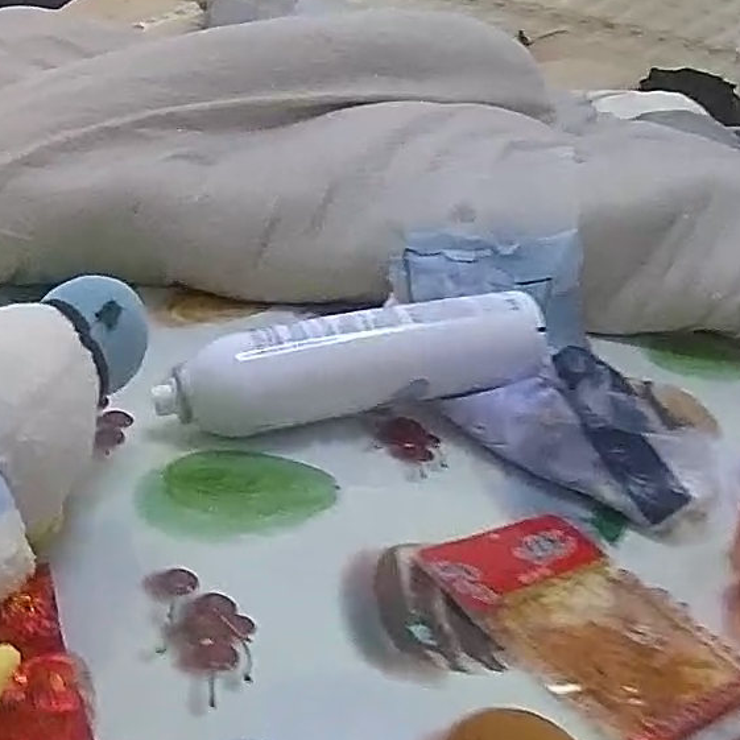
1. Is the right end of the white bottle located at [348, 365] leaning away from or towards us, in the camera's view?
Away from us
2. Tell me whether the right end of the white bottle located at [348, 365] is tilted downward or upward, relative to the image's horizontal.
Upward
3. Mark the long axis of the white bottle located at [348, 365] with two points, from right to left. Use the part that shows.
[545, 330] and [152, 408]
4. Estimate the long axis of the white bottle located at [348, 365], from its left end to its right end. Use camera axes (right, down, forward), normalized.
x=0.93, y=-0.18, z=0.32
